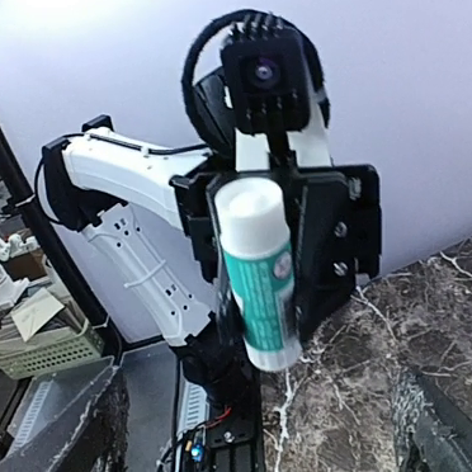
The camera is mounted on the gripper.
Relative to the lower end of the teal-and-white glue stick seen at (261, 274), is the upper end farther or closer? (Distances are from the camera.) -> Closer
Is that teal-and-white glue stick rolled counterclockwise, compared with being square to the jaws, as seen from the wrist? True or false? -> True
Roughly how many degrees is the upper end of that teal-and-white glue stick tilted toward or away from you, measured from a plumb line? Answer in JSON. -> {"direction": "toward", "degrees": 4}
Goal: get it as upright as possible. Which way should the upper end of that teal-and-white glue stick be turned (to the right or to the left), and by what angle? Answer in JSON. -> {"turn": "left", "degrees": 11}
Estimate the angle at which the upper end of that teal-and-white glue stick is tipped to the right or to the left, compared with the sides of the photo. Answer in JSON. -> {"direction": "left", "degrees": 12}
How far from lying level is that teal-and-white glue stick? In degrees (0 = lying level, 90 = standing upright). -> 78°
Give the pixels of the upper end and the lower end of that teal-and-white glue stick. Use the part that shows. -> (241, 178) and (281, 370)
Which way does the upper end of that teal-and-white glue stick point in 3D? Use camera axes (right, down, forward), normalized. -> (-0.19, -0.85, -0.49)
